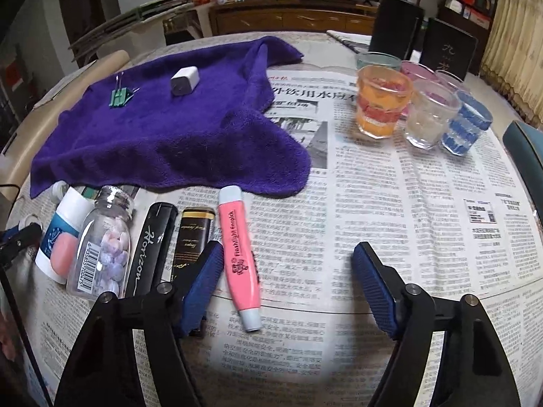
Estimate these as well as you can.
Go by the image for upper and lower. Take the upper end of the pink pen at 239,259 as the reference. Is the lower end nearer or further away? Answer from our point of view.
Nearer.

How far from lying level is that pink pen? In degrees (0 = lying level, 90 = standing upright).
3 degrees.

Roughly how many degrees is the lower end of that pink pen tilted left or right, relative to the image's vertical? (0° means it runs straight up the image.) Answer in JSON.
{"direction": "right", "degrees": 9}

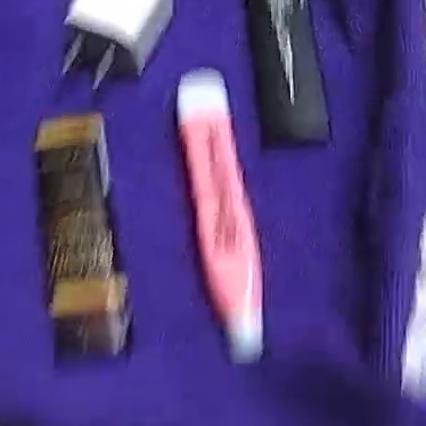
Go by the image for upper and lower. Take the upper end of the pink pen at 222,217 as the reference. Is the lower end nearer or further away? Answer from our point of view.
Nearer.

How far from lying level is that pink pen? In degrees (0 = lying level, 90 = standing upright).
1 degree.

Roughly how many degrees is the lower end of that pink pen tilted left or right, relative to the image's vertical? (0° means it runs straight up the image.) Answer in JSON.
{"direction": "right", "degrees": 12}

